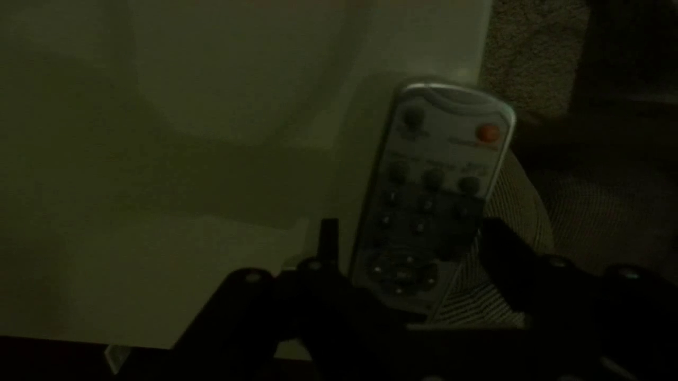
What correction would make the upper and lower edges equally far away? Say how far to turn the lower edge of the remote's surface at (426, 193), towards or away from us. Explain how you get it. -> Normal (right, down, forward): [-0.06, 0.32, -0.94]
Result: Turn it towards us by 20°
